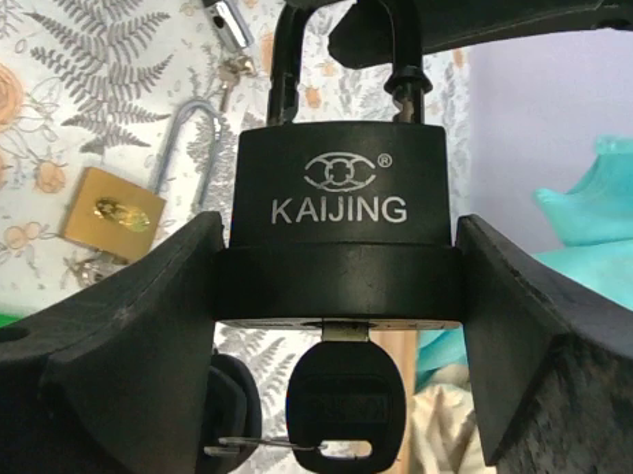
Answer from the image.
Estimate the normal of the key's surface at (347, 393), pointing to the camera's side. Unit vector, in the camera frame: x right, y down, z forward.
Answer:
[-0.12, -0.32, -0.94]
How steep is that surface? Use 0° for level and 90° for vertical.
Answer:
58°.
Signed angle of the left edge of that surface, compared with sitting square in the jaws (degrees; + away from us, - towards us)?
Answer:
4
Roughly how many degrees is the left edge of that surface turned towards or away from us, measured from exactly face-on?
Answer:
4° away.
